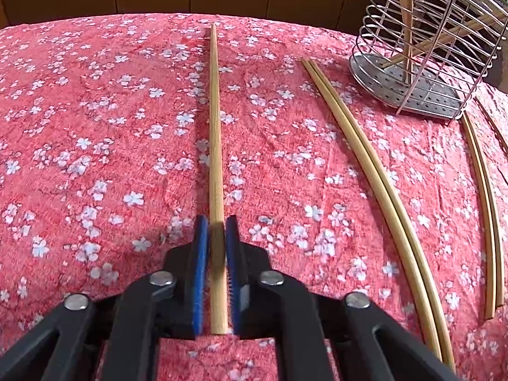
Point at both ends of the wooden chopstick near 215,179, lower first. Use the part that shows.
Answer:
218,334 and 213,24
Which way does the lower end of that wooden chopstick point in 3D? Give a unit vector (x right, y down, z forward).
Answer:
(0.09, 0.85, -0.52)
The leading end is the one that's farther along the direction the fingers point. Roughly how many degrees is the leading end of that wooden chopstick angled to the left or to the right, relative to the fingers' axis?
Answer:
1° left
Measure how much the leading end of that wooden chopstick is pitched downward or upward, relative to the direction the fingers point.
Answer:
36° up
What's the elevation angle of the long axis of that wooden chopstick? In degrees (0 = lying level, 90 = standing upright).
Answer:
0°
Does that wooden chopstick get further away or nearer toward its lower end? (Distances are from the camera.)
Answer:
nearer
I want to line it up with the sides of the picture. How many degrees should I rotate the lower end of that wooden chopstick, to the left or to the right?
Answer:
turn it 1° left
